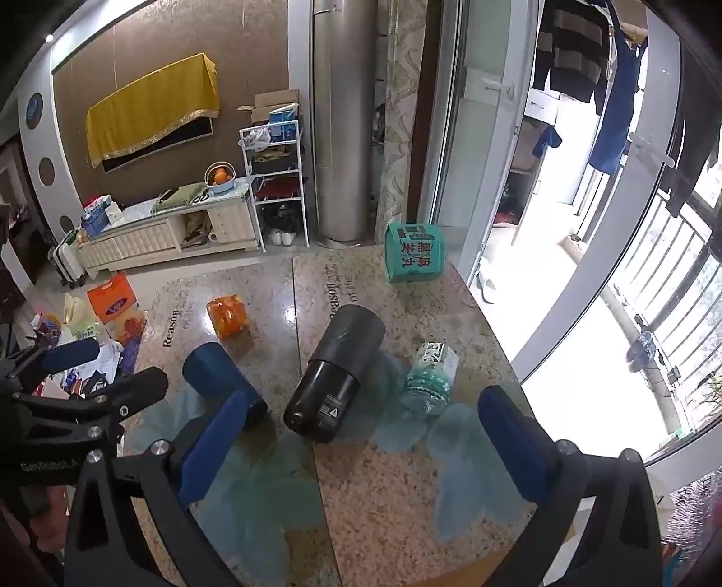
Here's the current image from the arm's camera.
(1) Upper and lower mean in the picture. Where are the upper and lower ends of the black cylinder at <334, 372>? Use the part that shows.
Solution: <368, 309> and <301, 435>
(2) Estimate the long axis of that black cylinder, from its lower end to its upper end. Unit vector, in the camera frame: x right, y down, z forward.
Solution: [0.40, -0.70, 0.60]
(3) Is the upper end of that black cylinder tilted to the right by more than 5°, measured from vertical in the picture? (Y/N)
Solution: Y
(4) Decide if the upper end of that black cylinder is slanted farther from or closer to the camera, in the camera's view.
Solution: farther
